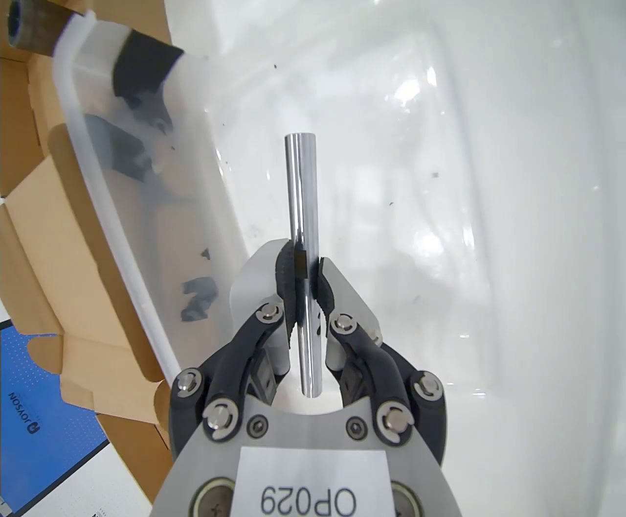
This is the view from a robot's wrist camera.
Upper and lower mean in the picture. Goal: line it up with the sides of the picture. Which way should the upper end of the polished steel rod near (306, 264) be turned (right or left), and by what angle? Turn it 2° right
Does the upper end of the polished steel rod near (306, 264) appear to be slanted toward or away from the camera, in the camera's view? Toward
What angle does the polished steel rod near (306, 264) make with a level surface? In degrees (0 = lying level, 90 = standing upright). 1°
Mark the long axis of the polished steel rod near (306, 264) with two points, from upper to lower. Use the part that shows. (302, 133) and (311, 397)
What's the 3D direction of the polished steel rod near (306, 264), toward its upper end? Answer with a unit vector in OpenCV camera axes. (-0.03, -0.98, -0.22)
